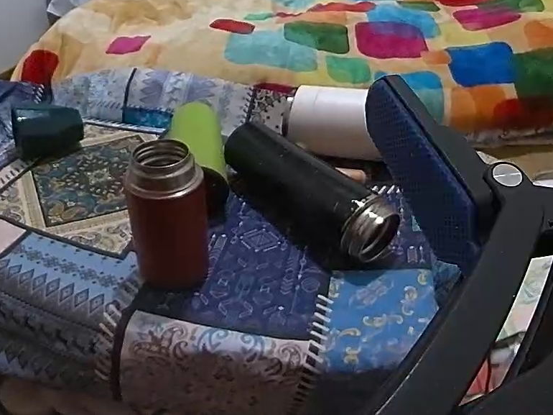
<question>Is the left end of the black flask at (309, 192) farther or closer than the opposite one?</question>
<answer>farther</answer>
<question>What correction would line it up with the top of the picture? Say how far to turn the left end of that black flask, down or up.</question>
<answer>turn it down by 34°</answer>
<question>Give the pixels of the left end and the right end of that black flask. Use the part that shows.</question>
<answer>(229, 135) and (390, 244)</answer>
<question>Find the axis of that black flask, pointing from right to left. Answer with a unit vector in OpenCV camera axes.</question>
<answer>x=-0.61, y=-0.52, z=0.60</answer>
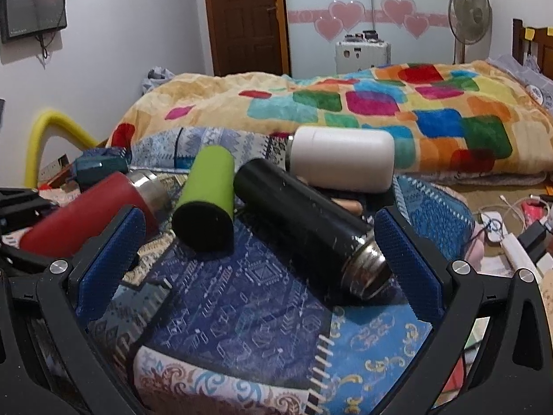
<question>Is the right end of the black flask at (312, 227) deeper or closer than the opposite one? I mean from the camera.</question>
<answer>closer</answer>
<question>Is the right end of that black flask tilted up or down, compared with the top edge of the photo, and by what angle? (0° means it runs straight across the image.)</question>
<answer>down by 39°</answer>
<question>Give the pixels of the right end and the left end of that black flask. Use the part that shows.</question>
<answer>(384, 285) and (241, 167)</answer>
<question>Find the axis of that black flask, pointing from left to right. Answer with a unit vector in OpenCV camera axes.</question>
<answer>x=0.54, y=0.49, z=-0.68</answer>
